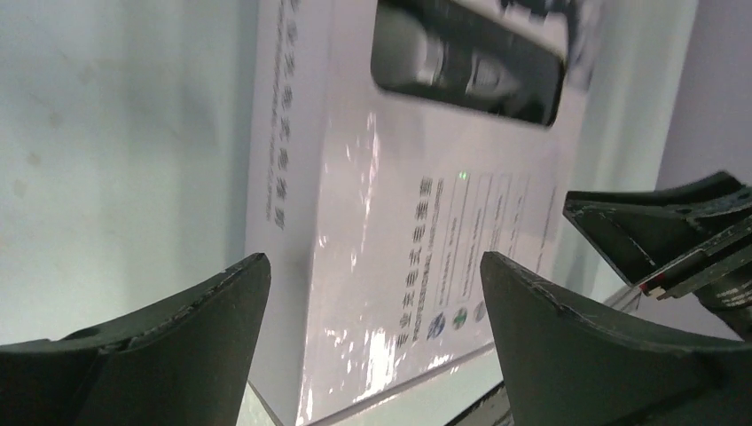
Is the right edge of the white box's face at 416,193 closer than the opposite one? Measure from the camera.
nope
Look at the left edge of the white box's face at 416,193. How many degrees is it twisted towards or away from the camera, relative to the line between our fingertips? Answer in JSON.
{"direction": "towards", "degrees": 39}
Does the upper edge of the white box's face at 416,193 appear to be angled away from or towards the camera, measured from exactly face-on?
towards
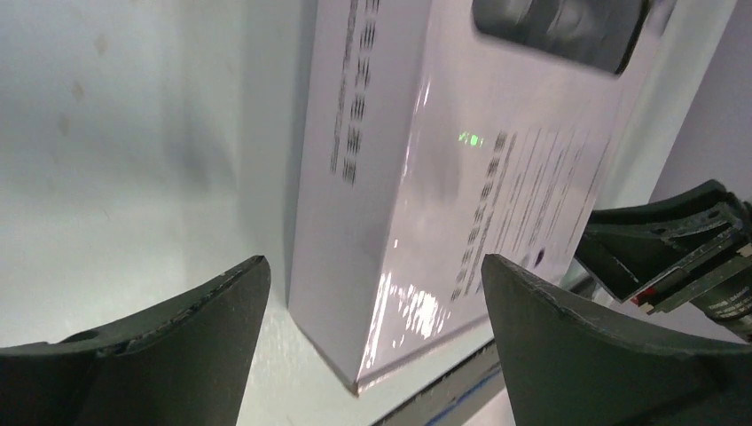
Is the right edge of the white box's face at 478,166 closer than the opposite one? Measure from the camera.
nope
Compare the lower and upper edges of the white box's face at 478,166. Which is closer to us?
the upper edge
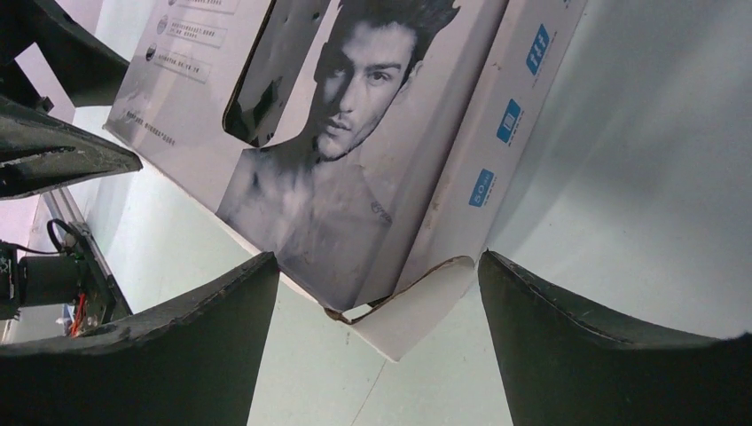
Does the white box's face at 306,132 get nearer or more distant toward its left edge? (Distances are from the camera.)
more distant
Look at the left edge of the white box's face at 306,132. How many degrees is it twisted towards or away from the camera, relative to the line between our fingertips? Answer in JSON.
{"direction": "away", "degrees": 33}
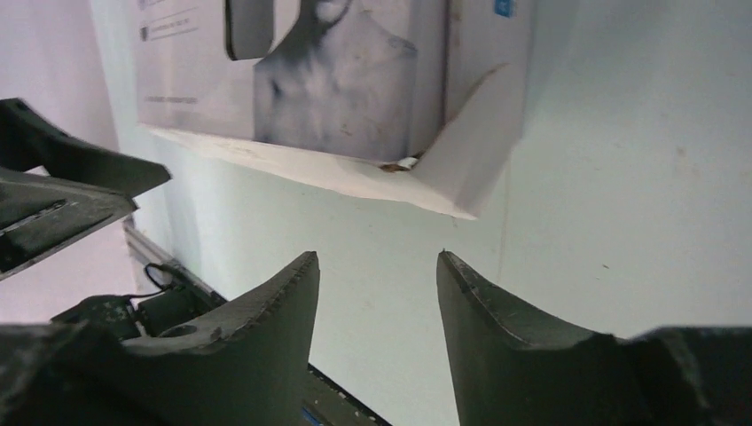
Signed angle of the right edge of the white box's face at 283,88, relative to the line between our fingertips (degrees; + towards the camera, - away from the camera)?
42
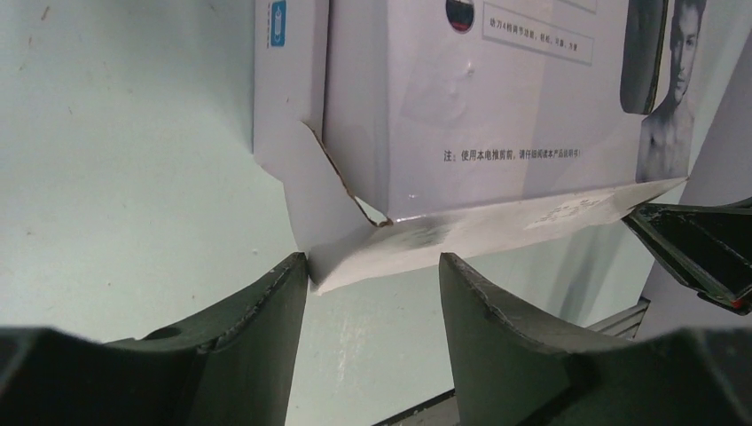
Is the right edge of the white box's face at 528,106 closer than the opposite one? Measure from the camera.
nope
